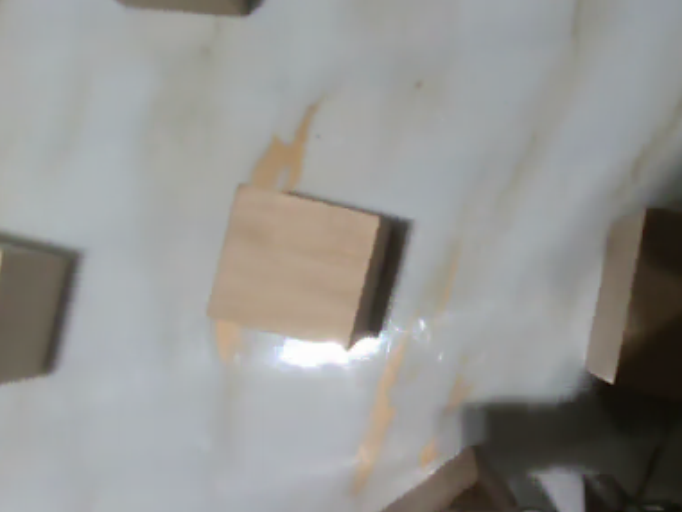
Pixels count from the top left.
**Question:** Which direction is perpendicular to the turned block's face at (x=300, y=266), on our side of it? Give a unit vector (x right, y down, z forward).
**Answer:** (-0.16, 0.00, -0.99)

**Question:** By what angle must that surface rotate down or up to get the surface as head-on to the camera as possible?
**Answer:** Turn it up by 1 deg.

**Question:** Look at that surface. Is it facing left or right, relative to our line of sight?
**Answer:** Left.

